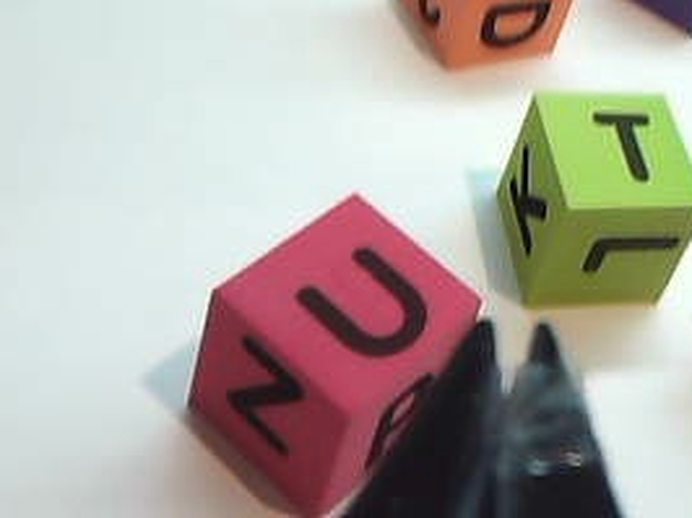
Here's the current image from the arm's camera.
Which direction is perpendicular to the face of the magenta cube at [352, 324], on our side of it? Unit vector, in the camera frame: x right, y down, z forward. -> [0.16, -0.62, -0.77]
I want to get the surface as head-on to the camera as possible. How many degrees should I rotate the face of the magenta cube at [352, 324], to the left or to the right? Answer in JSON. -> {"turn": "left", "degrees": 12}
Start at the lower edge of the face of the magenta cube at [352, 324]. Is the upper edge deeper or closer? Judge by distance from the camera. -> deeper
